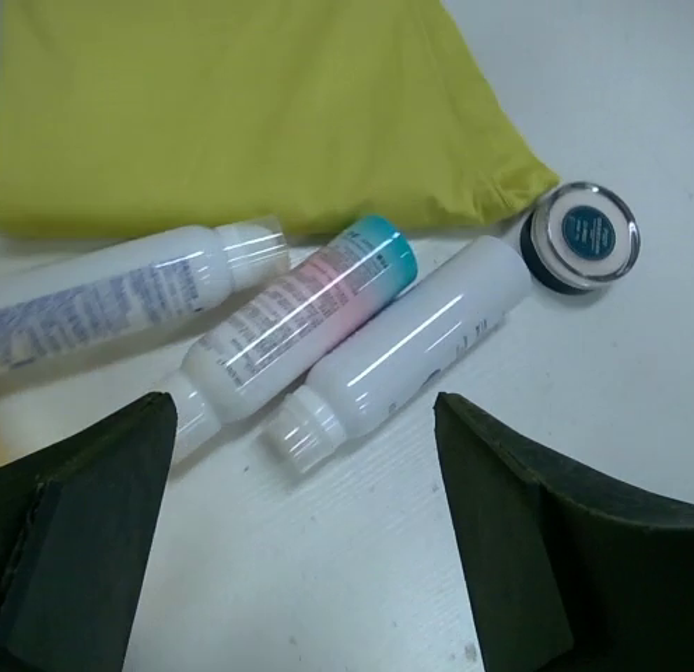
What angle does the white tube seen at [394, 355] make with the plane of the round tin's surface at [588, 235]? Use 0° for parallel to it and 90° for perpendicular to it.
1 degree
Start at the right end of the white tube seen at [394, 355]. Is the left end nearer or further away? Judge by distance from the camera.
Nearer
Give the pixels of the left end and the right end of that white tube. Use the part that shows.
[277, 454] and [515, 251]
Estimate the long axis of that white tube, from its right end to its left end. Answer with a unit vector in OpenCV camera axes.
(-0.74, 0.60, -0.29)
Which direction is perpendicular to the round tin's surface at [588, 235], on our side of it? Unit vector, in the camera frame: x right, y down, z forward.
(0.18, -0.22, -0.96)
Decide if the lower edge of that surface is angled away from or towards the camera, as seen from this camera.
Towards the camera
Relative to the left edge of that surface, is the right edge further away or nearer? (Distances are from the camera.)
Further away
